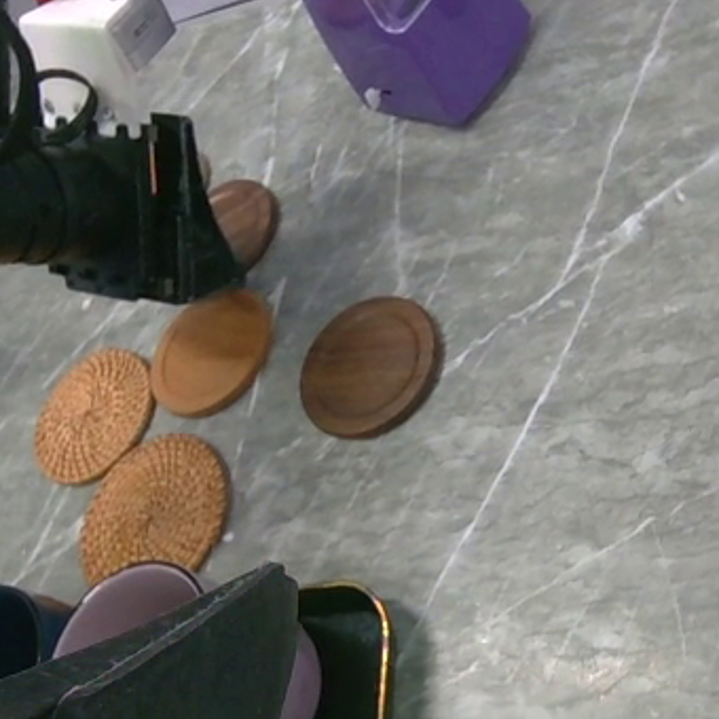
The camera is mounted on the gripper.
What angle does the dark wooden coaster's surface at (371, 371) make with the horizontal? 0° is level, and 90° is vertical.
1°
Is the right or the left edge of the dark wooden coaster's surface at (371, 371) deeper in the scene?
left
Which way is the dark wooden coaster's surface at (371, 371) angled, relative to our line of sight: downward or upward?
up
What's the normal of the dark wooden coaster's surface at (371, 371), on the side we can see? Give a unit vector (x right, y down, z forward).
[-0.54, -0.46, -0.70]
